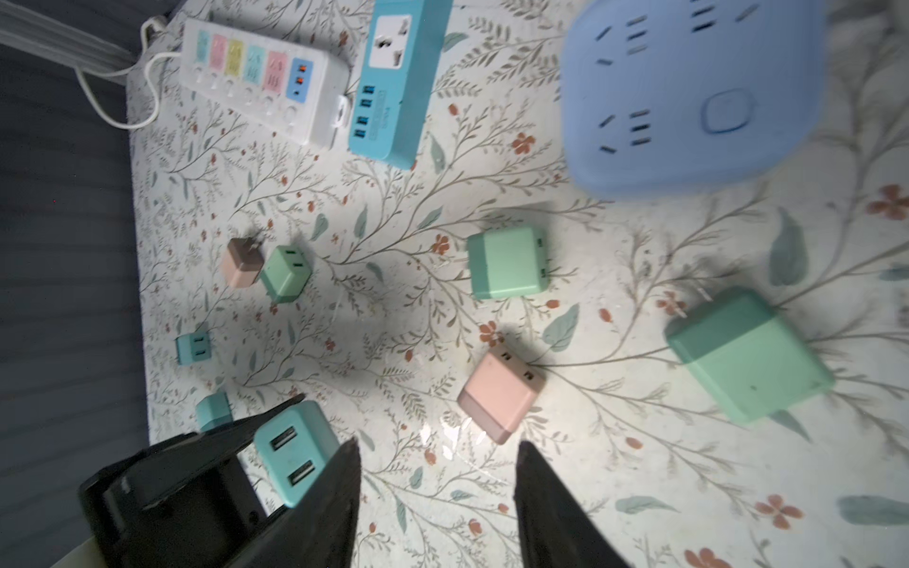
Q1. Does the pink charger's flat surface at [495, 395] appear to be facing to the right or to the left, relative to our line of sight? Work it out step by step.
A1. Normal (right, down, forward): x=-0.49, y=0.02, z=-0.87
Result: left

